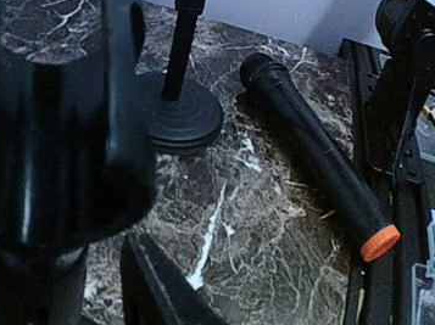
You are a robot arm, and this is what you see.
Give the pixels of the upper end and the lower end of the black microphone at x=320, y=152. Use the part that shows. x=250, y=56 and x=383, y=254
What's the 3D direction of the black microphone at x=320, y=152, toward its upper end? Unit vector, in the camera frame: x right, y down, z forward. x=-0.36, y=-0.73, z=0.58
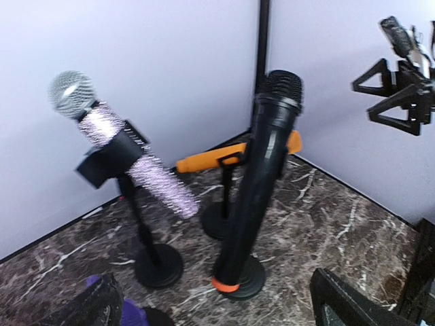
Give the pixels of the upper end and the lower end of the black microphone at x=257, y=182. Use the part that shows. x=286, y=71 and x=220, y=292
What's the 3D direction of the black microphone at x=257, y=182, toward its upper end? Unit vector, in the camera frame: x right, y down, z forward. x=0.25, y=-0.96, z=-0.15
